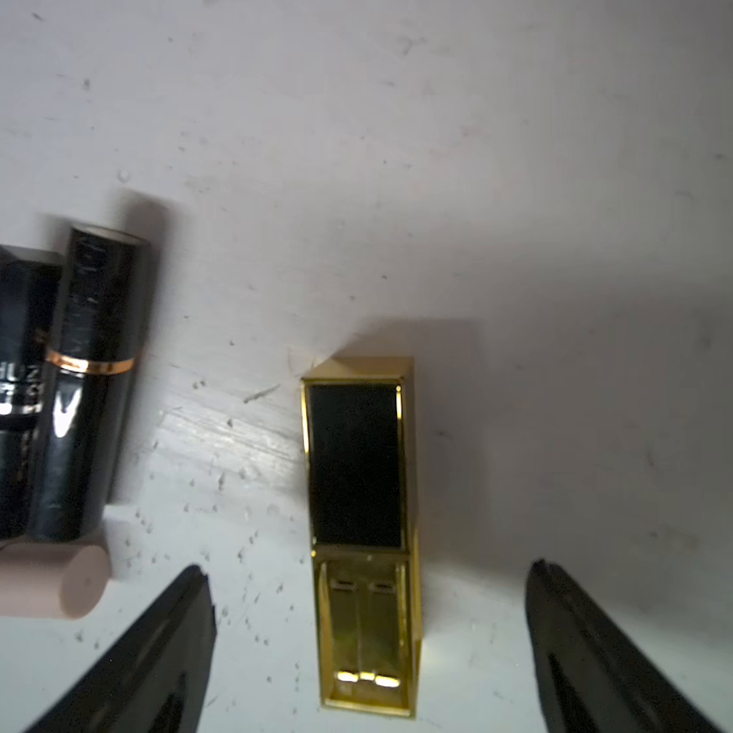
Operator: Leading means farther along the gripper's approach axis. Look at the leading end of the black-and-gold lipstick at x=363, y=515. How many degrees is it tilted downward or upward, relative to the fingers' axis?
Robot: 73° upward.
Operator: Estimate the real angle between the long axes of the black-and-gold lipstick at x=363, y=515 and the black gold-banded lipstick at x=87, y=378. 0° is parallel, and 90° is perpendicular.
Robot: 20°.
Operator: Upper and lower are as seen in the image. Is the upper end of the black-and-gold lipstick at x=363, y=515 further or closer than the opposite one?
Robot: Closer.
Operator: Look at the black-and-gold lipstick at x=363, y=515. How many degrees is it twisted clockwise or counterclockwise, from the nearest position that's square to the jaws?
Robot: 4° counterclockwise.
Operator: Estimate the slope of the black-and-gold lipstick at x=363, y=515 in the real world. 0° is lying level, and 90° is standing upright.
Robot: 2°.
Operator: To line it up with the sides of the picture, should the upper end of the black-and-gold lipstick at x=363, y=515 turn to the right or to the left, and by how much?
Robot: Turn it 4° to the right.
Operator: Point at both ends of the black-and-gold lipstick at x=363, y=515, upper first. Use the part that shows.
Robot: x=351, y=357 and x=377, y=718
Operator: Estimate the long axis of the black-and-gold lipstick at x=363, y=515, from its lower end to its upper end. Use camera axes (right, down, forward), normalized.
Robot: [-0.07, -0.97, -0.22]
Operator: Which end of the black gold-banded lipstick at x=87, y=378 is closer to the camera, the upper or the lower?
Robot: The upper end.
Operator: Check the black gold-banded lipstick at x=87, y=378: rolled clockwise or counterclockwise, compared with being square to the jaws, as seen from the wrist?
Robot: Clockwise.
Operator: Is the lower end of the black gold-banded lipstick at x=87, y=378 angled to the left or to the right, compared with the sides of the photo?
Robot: To the left.
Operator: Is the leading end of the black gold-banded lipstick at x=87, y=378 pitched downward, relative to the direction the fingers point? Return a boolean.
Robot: False
